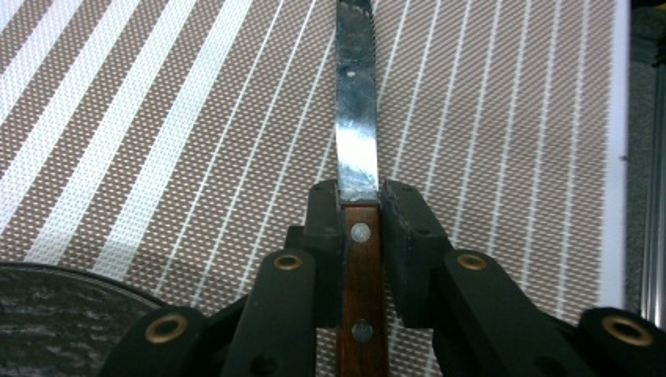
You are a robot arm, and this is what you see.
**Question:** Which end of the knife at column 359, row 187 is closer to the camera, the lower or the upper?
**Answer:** Lower

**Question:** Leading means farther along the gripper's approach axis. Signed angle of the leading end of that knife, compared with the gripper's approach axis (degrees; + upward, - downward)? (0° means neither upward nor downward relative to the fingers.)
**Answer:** 56

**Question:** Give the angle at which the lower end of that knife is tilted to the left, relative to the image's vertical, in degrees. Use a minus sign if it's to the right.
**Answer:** -3

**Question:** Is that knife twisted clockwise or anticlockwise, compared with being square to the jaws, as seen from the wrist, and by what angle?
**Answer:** 2 degrees anticlockwise

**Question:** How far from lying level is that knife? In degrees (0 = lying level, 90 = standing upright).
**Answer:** 1 degree

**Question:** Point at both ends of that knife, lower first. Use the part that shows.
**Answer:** column 367, row 375 and column 350, row 0

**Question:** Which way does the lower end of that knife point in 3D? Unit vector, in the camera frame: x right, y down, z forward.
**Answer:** [0.02, 0.96, -0.27]

